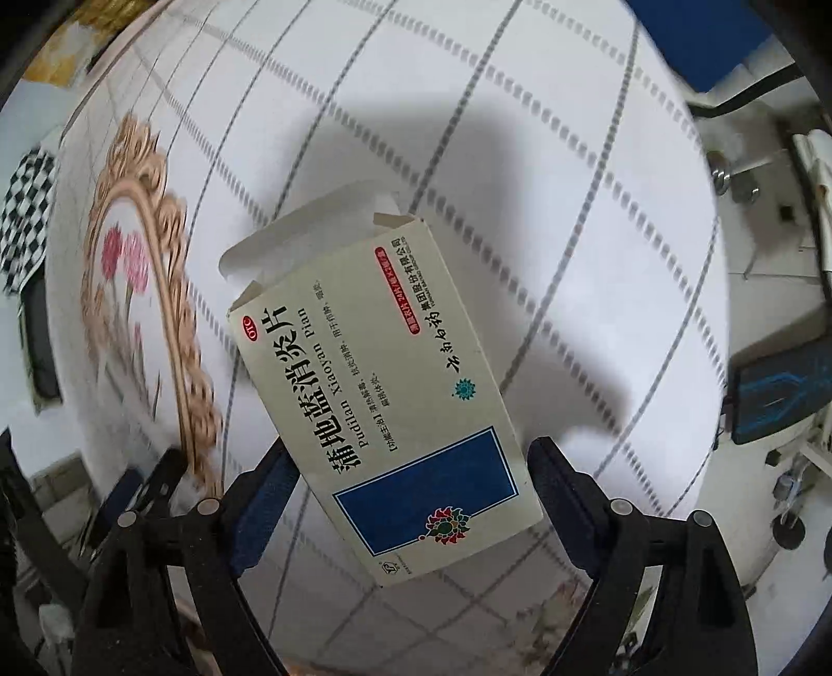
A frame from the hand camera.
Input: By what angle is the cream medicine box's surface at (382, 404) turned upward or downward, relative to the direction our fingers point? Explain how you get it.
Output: Normal (right, down, forward): [0.07, 0.11, -0.99]
Fingers: [-0.01, -0.21, 0.98]
Result: 6 degrees upward
